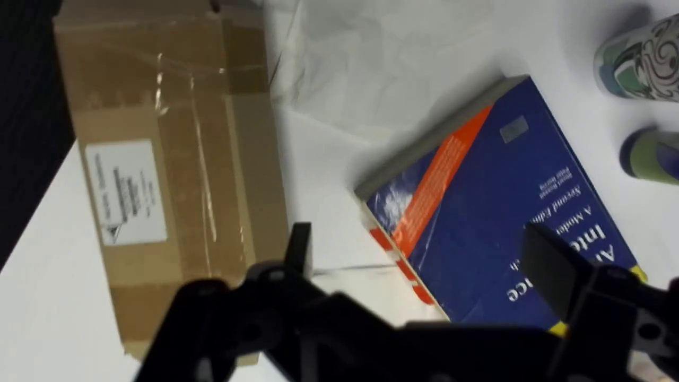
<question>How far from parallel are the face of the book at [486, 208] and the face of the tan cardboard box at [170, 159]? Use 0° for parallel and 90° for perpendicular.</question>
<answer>3 degrees</answer>
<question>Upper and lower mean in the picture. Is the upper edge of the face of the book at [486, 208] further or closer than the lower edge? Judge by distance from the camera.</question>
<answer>Closer</answer>
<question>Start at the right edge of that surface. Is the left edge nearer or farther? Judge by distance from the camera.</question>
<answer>Nearer</answer>
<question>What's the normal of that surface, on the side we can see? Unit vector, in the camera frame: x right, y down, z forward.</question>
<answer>x=0.10, y=0.15, z=-0.98</answer>
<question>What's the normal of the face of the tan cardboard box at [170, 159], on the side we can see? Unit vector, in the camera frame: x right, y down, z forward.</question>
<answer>x=0.04, y=0.17, z=-0.98</answer>
